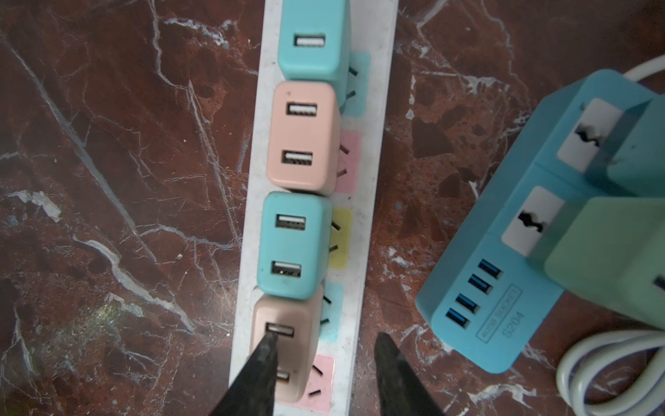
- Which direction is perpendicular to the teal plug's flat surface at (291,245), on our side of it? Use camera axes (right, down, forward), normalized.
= x=-0.08, y=0.01, z=-1.00
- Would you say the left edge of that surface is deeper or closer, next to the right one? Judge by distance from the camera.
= deeper
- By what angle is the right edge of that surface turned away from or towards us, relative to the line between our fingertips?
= 7 degrees towards
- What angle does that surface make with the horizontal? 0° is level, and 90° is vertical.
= 1 degree
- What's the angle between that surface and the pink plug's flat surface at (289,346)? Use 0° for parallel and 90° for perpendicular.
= 1 degree
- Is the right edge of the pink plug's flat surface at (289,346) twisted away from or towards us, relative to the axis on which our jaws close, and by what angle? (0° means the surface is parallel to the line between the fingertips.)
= 6 degrees towards
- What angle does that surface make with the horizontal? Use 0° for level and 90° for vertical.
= 2 degrees
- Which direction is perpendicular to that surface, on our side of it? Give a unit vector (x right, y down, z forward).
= x=-0.05, y=0.01, z=-1.00
